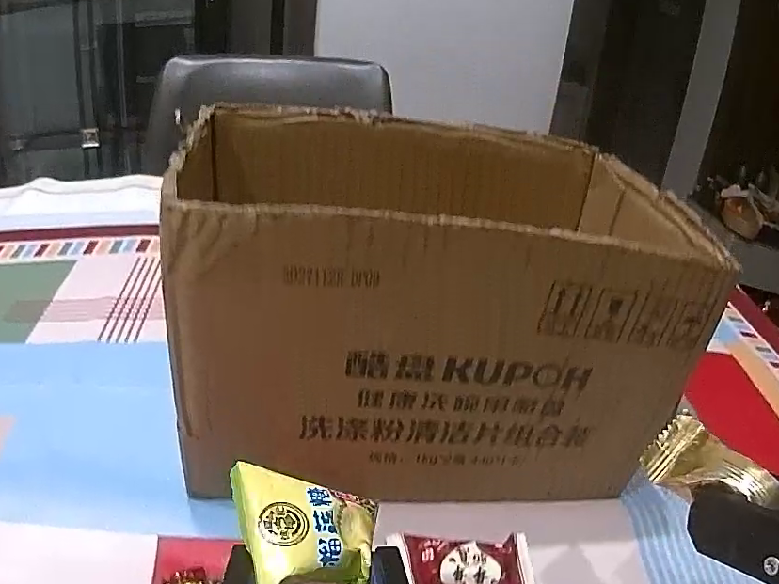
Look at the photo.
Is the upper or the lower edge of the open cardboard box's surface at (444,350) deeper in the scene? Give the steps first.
Normal (right, down, forward): x=0.12, y=0.53, z=-0.84
Result: Lower
